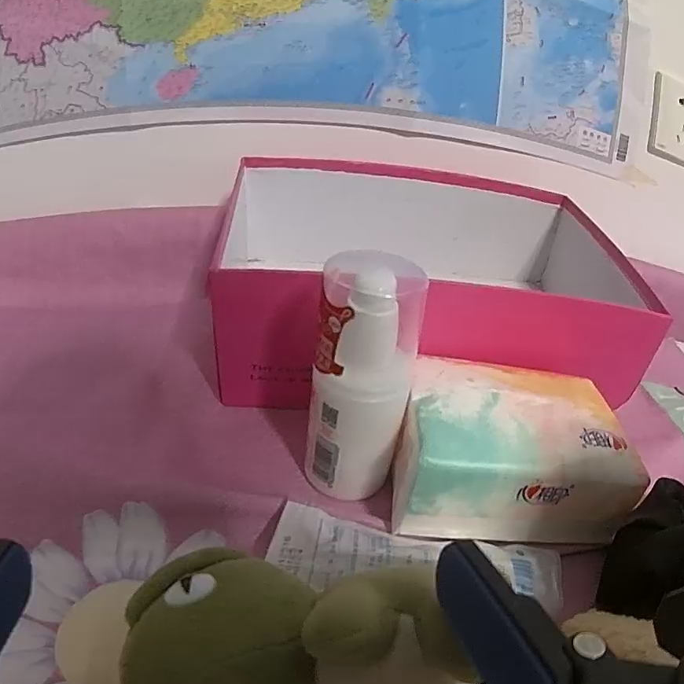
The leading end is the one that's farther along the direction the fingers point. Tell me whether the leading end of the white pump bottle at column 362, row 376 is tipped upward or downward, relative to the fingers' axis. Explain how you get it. Ends: lower column 342, row 500; upper column 375, row 251
Axis, upper to lower (right, down, forward): x=-0.09, y=0.88, z=0.47
Fingers: x=-0.23, y=-0.13, z=0.96
Result: downward
